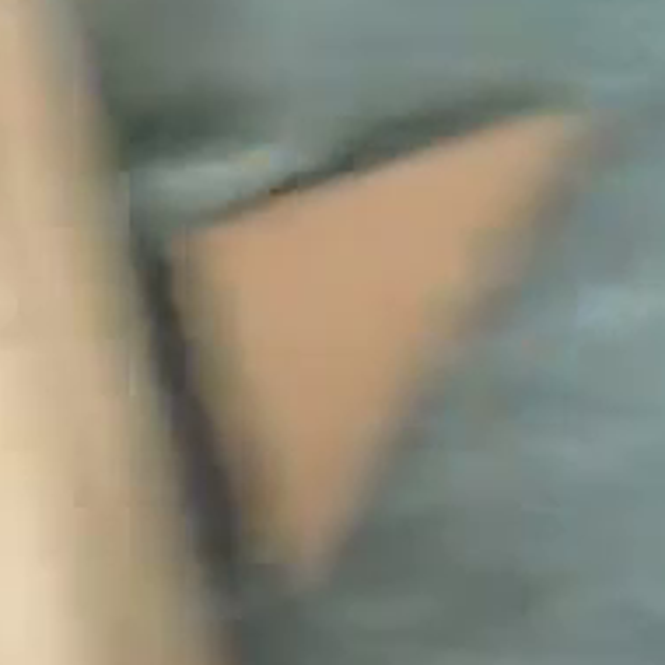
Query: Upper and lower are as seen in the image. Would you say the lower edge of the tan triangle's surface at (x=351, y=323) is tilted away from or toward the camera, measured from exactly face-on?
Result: Toward the camera.
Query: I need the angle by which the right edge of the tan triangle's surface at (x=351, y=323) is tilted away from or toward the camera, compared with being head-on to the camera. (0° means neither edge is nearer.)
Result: Away from the camera by 4°.
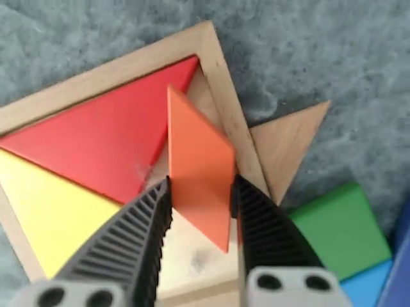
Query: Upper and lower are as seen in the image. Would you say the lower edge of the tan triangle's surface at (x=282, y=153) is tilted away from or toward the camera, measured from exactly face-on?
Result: Away from the camera.
